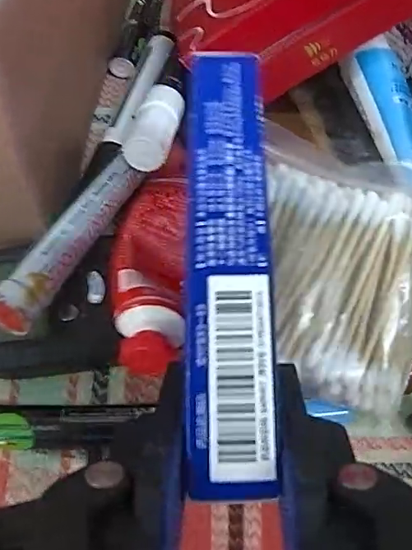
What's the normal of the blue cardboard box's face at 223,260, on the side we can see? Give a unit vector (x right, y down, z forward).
x=0.08, y=-0.28, z=-0.96
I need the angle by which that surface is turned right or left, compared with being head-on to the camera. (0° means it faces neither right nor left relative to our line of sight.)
7 degrees right
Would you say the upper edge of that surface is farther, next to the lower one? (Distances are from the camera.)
yes
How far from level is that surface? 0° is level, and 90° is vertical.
14 degrees
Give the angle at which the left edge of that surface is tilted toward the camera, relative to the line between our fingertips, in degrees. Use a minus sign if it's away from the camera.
7
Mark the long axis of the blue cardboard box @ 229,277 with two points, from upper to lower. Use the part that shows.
224,52 and 234,501
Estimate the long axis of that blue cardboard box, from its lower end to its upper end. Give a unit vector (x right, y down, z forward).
x=-0.01, y=-0.96, z=0.29
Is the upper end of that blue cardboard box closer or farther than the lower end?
farther
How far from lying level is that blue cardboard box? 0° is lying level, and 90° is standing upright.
14 degrees
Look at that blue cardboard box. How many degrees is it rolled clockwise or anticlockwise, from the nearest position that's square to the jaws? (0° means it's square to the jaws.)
2 degrees anticlockwise
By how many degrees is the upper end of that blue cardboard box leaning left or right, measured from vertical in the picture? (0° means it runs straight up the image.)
1 degree left
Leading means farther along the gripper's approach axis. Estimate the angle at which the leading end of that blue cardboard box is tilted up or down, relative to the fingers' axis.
55 degrees up
